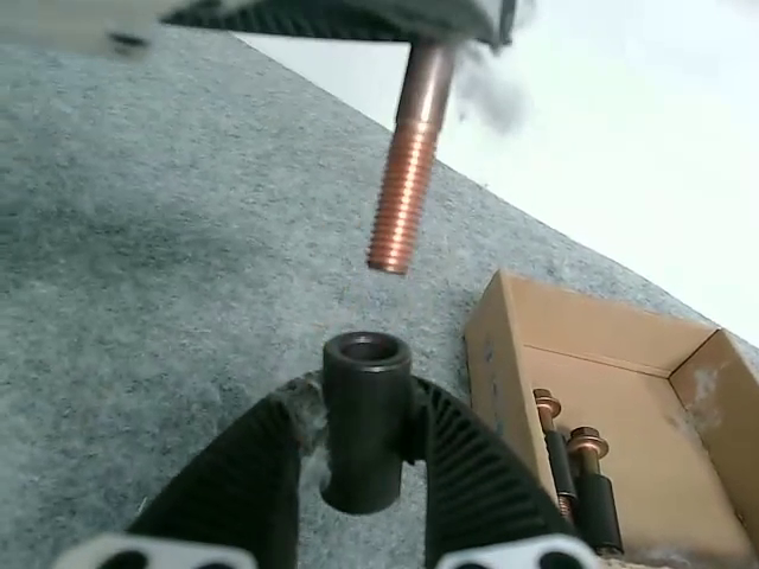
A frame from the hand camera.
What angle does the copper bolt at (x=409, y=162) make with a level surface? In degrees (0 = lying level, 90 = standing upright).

51 degrees

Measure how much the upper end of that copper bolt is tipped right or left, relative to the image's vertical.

Right by 12 degrees

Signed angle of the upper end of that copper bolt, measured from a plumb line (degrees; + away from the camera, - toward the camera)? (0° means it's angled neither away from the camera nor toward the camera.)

38

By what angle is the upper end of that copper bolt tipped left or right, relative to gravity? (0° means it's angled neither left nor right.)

Left by 10 degrees

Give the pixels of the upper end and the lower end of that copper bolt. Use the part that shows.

(x=435, y=41) and (x=386, y=271)

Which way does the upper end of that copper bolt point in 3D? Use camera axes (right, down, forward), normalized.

[0.21, -0.98, 0.01]

